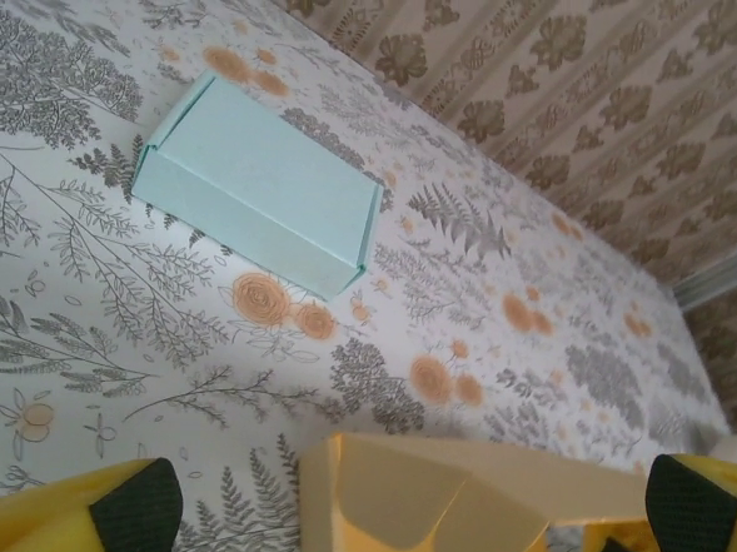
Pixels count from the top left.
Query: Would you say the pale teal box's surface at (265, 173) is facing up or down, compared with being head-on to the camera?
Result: Up.
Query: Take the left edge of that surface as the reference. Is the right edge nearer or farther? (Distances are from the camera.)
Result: Farther.
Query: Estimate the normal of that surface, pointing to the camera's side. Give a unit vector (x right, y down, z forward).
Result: (0.56, -0.51, -0.66)
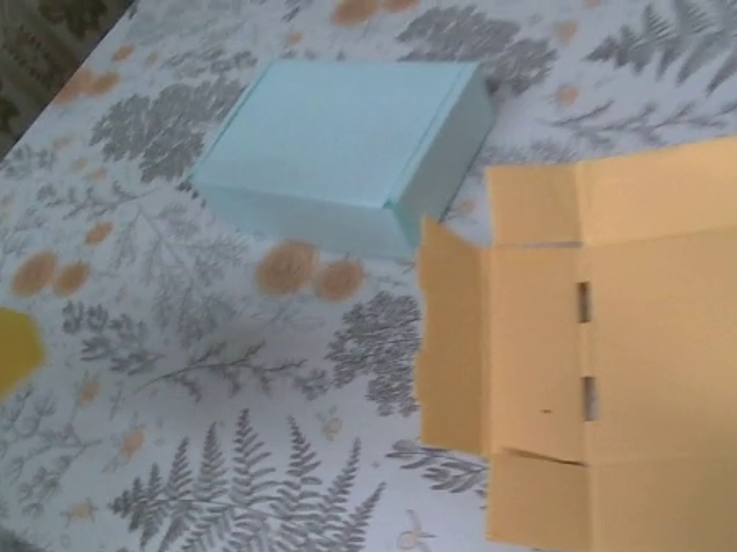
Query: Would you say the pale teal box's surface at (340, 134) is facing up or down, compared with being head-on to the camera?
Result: Up.
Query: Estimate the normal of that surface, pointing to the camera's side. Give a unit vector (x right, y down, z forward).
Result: (-0.42, -0.56, -0.71)
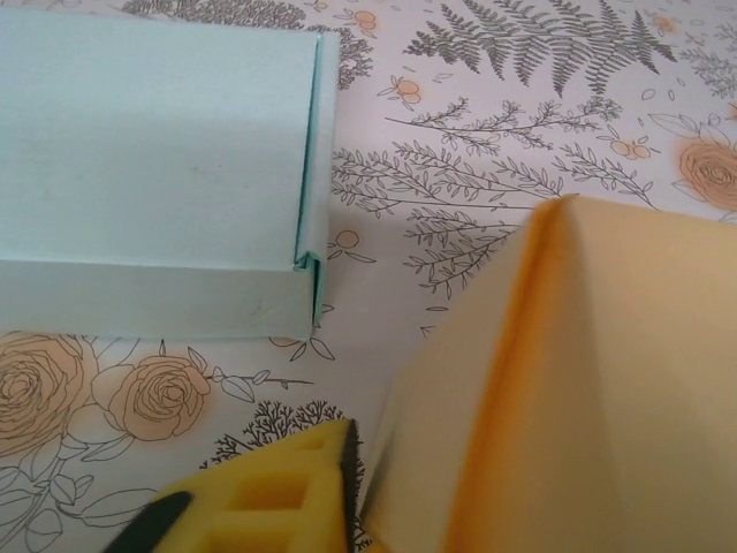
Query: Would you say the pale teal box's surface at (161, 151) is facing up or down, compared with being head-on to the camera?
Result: Up.
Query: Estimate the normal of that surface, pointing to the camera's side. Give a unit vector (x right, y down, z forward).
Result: (0.09, -0.49, -0.87)
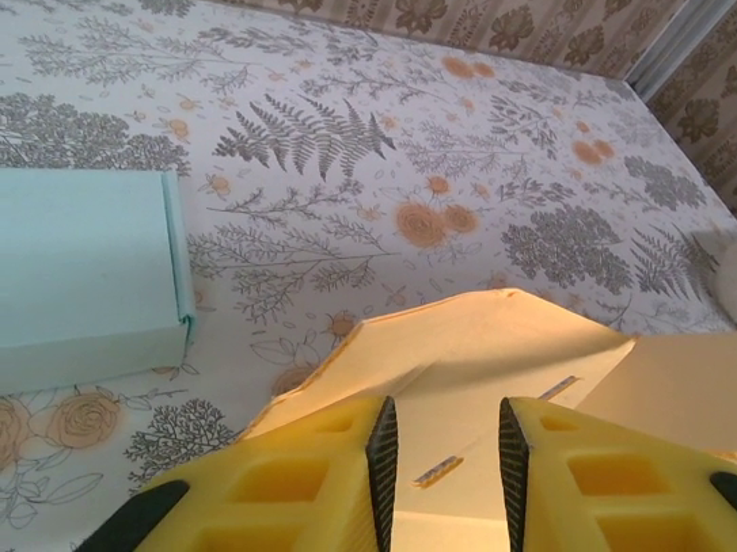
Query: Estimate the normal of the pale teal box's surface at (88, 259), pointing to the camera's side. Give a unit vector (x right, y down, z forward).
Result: (0.33, -0.54, -0.77)
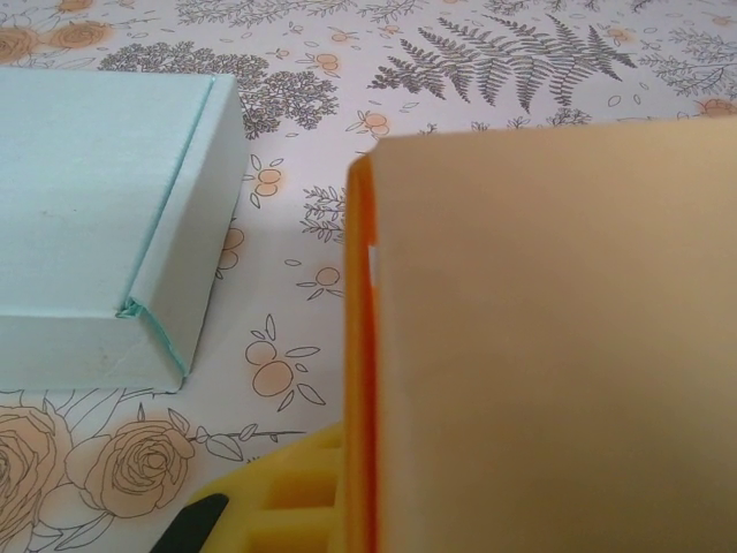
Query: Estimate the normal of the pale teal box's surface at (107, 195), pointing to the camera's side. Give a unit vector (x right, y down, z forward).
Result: (0.04, -0.57, -0.82)
